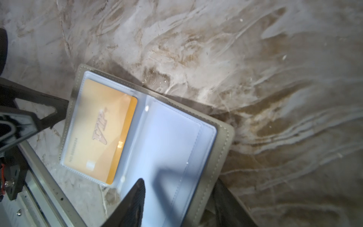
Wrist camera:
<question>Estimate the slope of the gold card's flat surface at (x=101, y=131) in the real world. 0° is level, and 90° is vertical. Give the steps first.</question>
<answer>Normal (right, down, forward): (-0.14, 0.06, -0.99)
Up: (-0.38, -0.04, -0.92)
Result: 15 degrees.</answer>
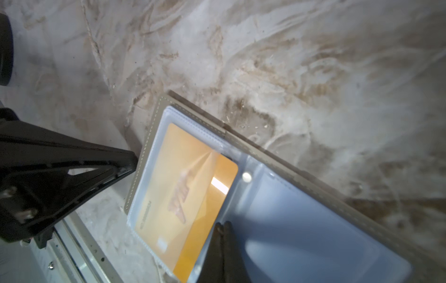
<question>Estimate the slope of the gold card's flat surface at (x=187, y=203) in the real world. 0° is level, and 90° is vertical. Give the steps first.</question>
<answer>Normal (right, down, forward): (-0.44, 0.00, -0.90)
Up: (-0.44, 0.05, -0.89)
Result: 3 degrees.</answer>
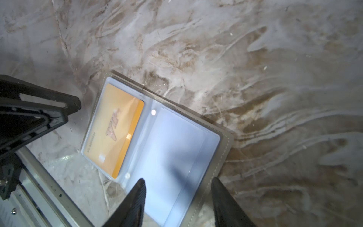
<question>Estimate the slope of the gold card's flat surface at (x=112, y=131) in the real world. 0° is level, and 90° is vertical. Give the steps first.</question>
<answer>Normal (right, down, forward): (-0.30, -0.02, -0.95)
Up: (-0.32, -0.03, -0.95)
Result: 1 degree.</answer>
